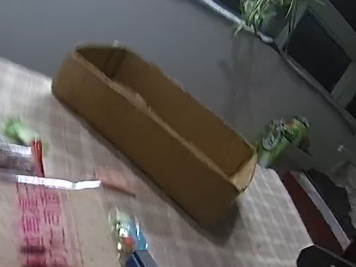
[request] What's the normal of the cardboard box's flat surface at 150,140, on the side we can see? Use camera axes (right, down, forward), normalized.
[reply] (-0.37, 0.33, -0.87)
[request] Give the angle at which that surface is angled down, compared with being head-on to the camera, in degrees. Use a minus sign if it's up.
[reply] 23
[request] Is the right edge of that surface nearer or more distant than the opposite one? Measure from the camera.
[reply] Nearer.
